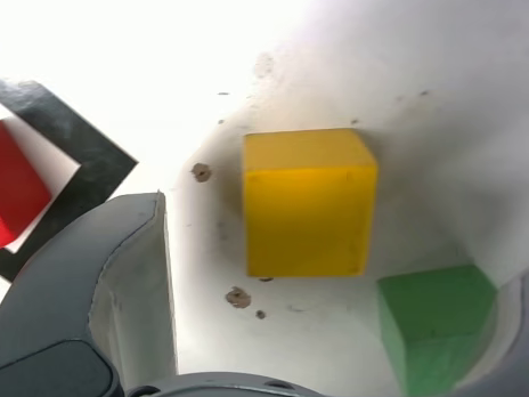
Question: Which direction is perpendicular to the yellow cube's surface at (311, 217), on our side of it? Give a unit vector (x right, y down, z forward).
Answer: [0.04, 0.39, -0.92]

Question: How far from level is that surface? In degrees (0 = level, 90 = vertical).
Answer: 2 degrees

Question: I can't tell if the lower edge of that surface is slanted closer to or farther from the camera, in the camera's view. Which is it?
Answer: farther

